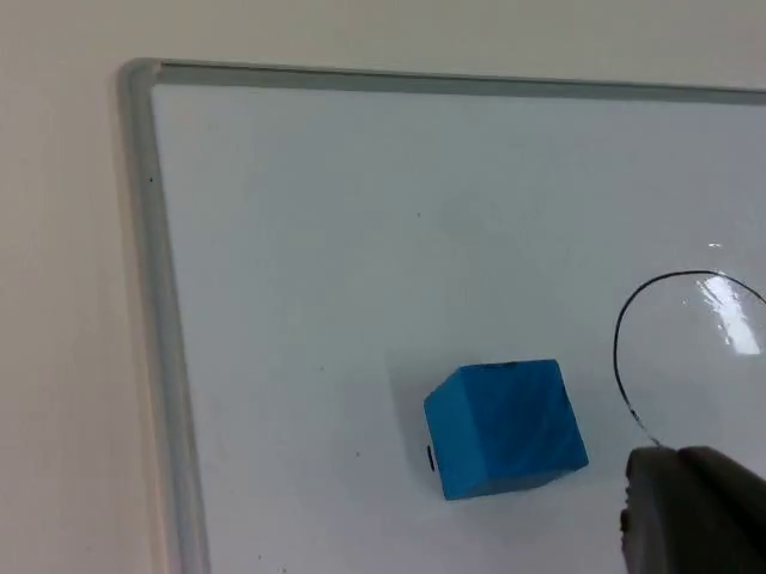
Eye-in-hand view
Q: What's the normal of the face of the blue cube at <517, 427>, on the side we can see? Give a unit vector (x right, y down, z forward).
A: x=0.24, y=-0.47, z=-0.85
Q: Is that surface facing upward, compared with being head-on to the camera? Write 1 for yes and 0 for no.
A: 1
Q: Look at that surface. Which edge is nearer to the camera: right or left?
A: The left edge.
